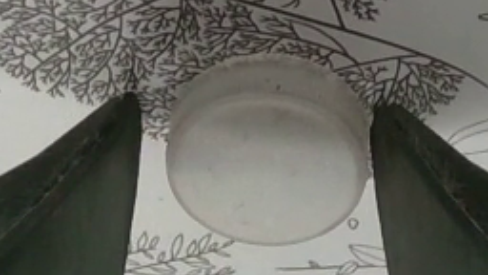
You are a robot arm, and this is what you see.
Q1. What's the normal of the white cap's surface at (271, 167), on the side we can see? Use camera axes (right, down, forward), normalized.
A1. x=-0.10, y=0.61, z=-0.78

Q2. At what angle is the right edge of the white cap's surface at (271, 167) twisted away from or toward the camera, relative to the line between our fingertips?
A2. 4° toward

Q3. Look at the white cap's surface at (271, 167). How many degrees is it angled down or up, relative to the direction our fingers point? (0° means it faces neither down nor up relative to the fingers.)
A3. 21° up

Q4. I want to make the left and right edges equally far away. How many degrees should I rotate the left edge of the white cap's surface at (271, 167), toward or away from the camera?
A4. turn it 5° toward the camera

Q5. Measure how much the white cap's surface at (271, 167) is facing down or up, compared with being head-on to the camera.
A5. 40° down

